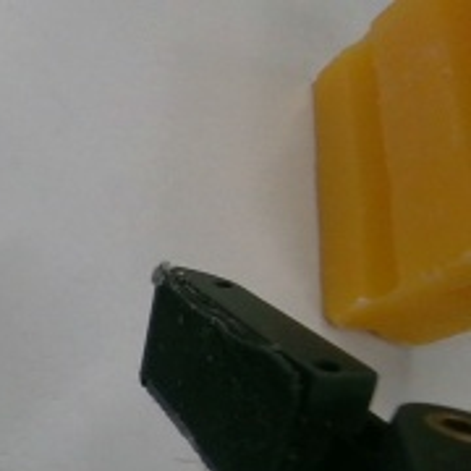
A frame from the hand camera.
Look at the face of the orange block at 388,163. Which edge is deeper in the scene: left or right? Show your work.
Normal (right, down, forward): [-0.84, -0.31, -0.45]
Result: The left edge.
